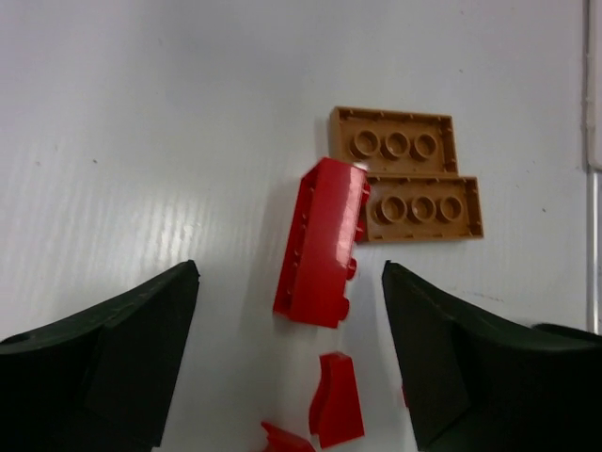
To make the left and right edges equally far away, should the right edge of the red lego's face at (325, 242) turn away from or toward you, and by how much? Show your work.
Normal (right, down, forward): (0.23, -0.13, -0.96)
Result: Turn it toward me by 17 deg
